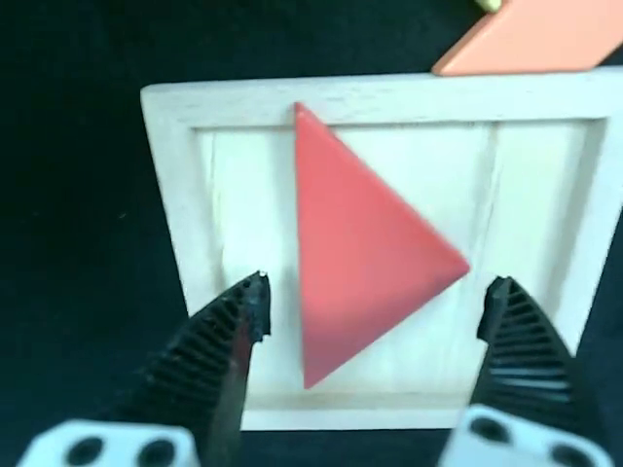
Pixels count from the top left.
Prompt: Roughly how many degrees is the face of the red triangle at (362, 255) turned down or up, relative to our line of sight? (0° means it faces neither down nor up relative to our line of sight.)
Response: down by 31 deg

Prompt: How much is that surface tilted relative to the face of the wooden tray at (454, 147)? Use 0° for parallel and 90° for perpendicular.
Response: 1 deg

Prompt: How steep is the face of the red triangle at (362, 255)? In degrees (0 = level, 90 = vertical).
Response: 1 deg

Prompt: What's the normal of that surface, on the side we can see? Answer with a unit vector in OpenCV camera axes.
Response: x=0.04, y=0.47, z=-0.88

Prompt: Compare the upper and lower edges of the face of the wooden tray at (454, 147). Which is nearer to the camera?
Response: the upper edge

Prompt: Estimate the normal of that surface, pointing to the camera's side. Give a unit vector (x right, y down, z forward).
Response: x=0.05, y=0.49, z=-0.87

